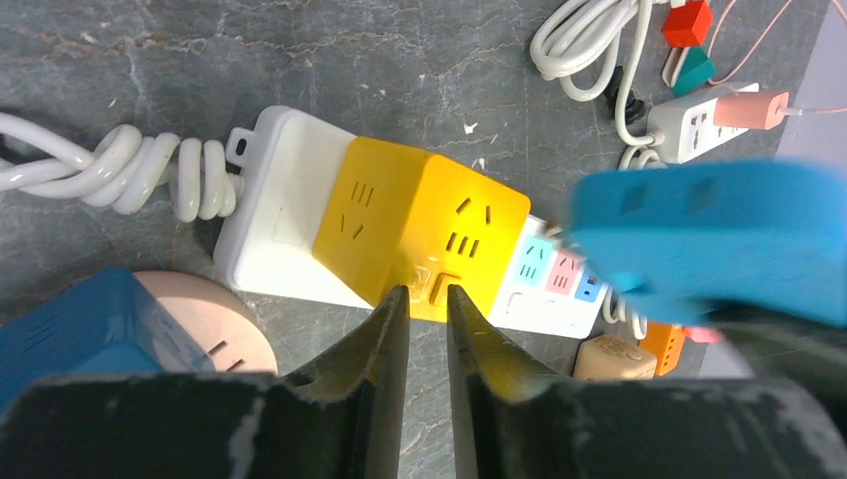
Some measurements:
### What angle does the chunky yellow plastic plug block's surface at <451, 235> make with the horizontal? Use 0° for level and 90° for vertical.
3°

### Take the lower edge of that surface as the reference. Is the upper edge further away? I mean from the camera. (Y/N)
N

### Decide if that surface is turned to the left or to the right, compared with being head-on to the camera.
right

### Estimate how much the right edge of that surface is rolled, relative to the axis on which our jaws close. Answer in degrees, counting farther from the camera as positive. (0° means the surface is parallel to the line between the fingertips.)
34

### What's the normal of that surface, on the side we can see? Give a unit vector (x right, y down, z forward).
[0.56, 0.25, -0.79]

